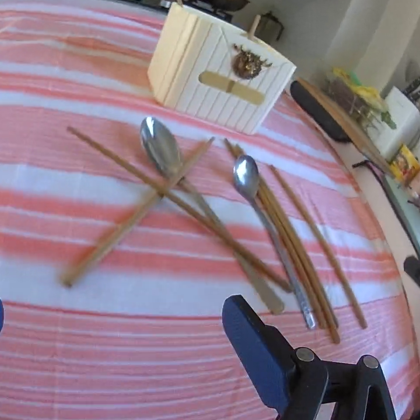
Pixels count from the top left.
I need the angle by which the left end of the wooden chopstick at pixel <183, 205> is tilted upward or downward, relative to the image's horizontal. Upward by 36°
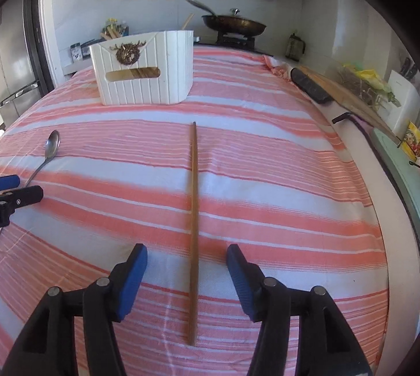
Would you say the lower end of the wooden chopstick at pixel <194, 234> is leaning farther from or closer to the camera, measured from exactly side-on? Closer to the camera
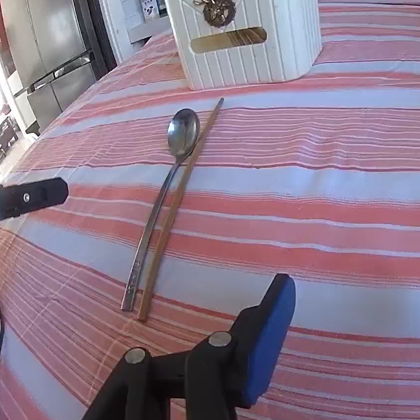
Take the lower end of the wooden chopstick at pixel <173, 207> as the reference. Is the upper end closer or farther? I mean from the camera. Farther
